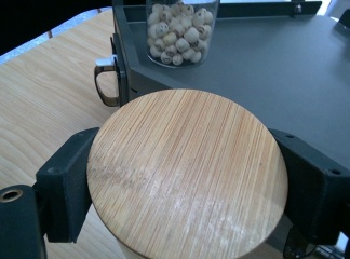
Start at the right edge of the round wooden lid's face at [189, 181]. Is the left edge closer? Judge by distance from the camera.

yes

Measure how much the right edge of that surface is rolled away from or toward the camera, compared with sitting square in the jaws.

1 degree away from the camera

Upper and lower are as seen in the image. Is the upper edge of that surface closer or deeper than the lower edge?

deeper

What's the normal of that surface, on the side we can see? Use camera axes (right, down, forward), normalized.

[0.07, -0.58, -0.81]

